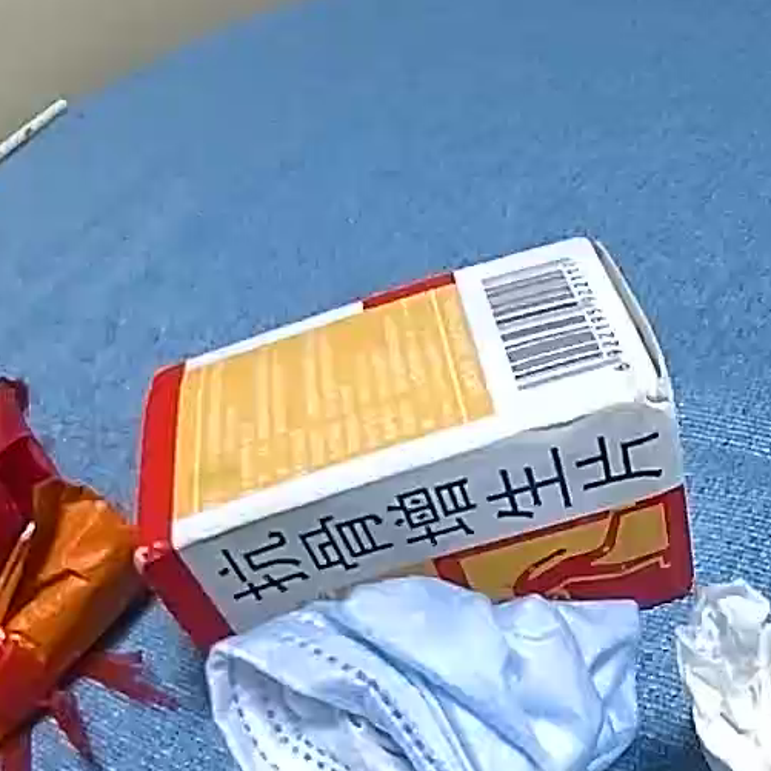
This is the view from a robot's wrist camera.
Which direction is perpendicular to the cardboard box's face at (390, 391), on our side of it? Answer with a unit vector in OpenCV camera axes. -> (-0.30, -0.74, -0.60)
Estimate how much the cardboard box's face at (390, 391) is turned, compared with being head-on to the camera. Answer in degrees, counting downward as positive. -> -51
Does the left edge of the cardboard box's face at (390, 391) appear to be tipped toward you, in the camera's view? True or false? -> false
